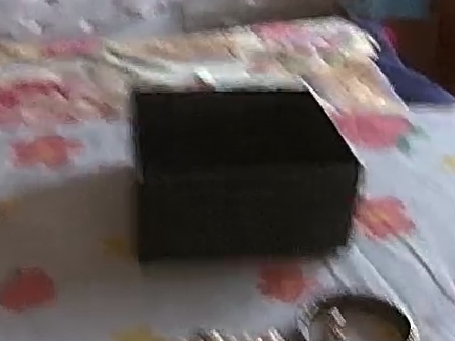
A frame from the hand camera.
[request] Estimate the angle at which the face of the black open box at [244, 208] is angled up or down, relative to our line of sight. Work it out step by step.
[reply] Normal (right, down, forward): [0.13, 0.50, -0.86]
Result: 34° down.
